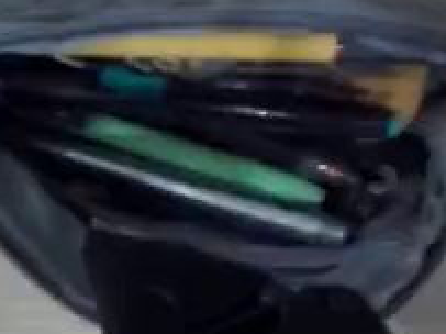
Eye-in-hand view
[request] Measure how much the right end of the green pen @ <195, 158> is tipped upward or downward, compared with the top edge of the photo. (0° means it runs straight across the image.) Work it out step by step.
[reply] Ends: right <323, 200>; left <78, 121>
Result: 18° down
